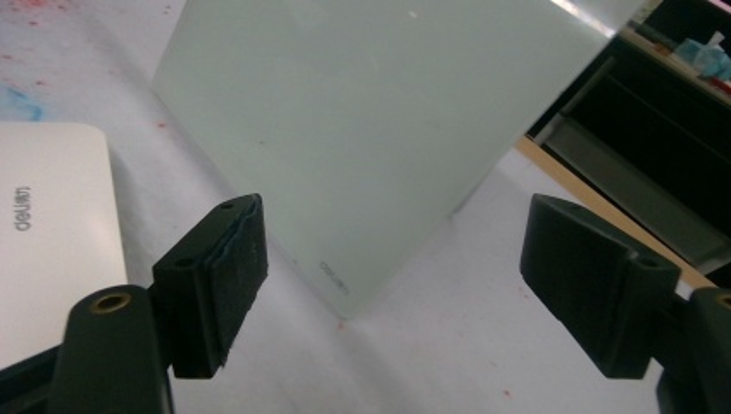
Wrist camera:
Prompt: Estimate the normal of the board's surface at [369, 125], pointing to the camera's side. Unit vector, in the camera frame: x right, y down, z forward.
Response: [-0.46, 0.07, -0.88]

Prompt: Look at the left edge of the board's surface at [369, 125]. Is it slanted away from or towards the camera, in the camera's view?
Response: away

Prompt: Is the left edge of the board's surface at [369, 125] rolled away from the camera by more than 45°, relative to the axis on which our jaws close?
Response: no

